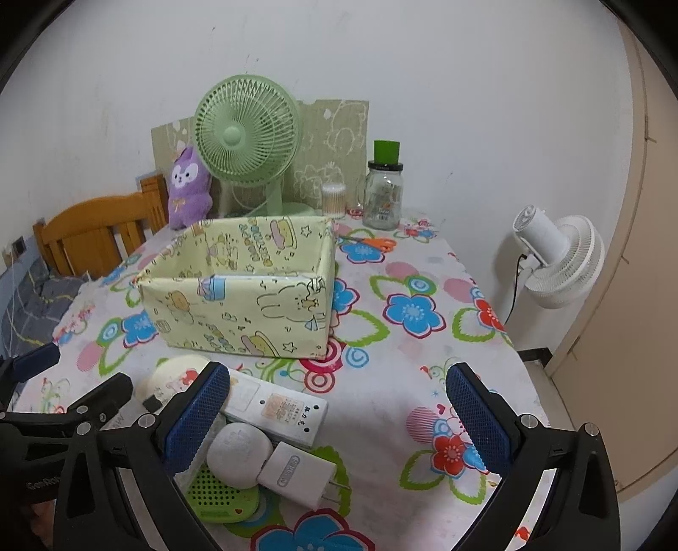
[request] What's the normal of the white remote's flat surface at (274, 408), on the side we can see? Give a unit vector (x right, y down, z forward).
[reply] [0.05, -0.85, -0.53]
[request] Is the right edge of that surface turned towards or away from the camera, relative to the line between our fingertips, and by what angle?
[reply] away from the camera by 2°
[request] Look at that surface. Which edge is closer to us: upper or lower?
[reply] the lower edge
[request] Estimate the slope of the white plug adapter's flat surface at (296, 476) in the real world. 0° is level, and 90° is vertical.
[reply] 0°
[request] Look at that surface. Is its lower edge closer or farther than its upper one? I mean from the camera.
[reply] closer
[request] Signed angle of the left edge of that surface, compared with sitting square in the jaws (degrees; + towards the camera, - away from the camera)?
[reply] 0
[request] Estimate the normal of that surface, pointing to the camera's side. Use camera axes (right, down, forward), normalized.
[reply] [0.01, -0.84, -0.54]
